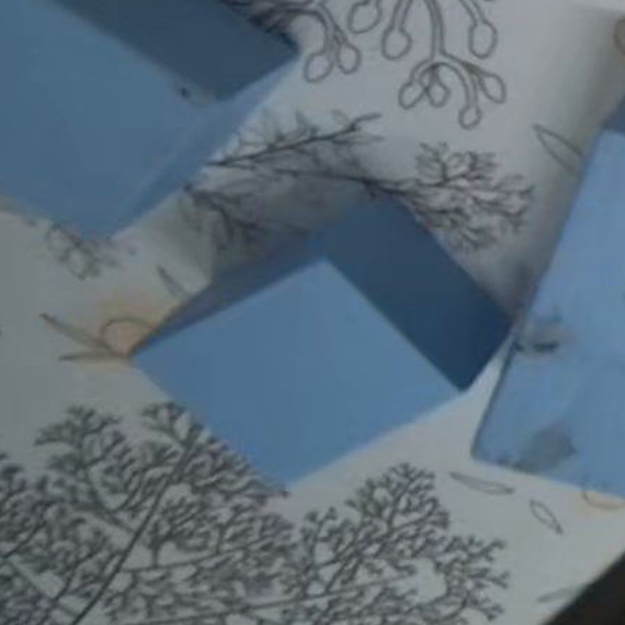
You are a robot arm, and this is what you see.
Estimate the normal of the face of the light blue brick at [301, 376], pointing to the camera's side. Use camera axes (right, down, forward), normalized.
[-0.46, 0.56, -0.69]
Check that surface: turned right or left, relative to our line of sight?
Left.
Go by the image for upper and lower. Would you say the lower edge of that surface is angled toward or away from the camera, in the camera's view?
Away from the camera.
